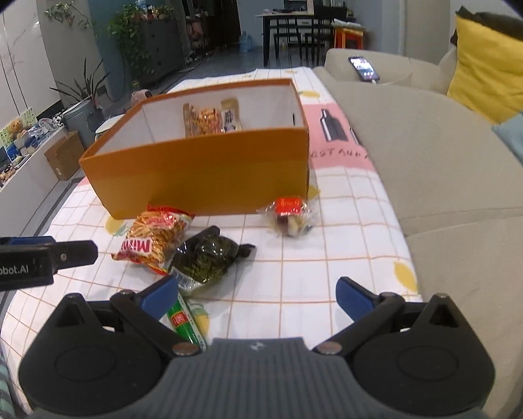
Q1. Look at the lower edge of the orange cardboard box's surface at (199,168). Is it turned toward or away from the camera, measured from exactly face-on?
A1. away from the camera

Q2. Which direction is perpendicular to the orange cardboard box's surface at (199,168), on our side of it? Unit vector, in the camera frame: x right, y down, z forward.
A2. [-0.04, 0.70, -0.72]

